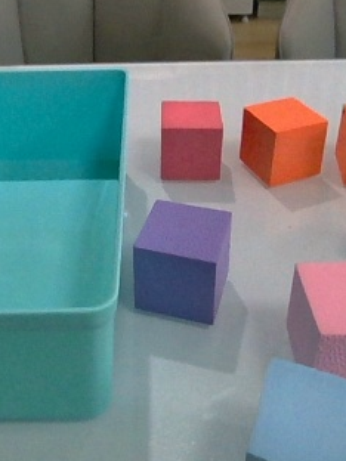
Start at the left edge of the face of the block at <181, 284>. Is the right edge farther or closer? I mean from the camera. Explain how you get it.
Normal (right, down, forward): (-0.23, 0.61, -0.76)
Result: Closer.
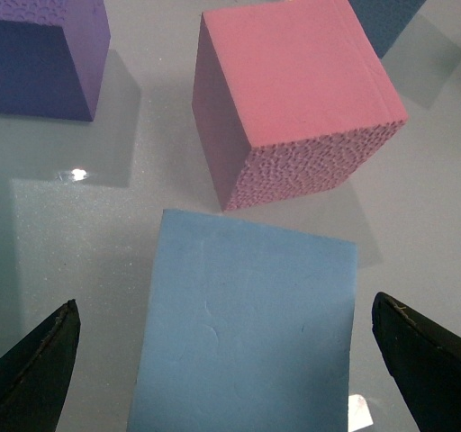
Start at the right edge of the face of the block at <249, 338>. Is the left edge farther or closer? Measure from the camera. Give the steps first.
Normal (right, down, forward): (0.16, -0.35, -0.92)
Result: Closer.
